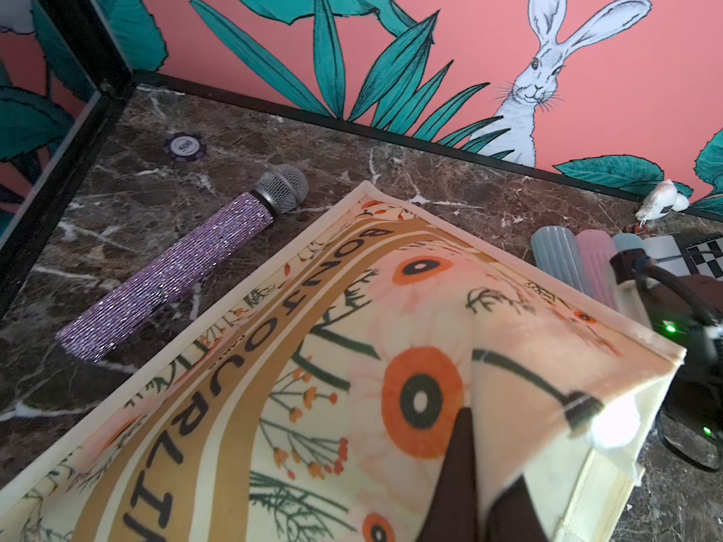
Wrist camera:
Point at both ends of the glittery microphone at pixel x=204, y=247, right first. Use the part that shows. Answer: x=301, y=172 and x=70, y=353
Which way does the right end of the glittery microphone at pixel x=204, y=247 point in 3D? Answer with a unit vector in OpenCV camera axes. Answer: [0.65, -0.71, 0.25]
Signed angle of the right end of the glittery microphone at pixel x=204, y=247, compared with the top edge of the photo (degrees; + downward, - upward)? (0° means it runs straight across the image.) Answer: -38
